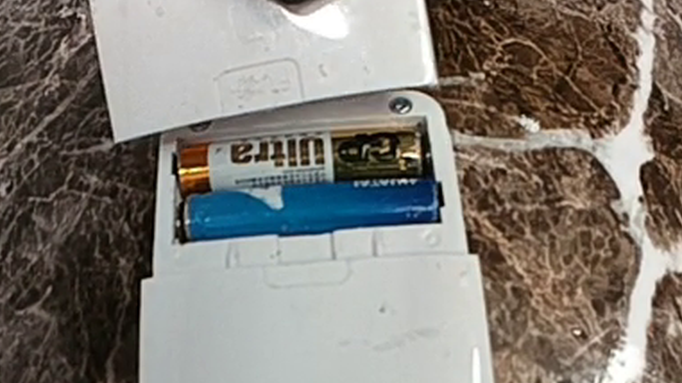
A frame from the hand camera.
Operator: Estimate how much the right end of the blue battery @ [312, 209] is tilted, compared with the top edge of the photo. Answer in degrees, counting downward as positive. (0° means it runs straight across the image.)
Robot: -5
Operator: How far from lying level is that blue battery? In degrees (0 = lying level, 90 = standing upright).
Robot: 3 degrees
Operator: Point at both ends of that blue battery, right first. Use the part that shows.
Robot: [440, 201] and [185, 222]
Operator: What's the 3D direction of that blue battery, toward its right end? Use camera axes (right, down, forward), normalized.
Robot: [1.00, -0.08, 0.03]
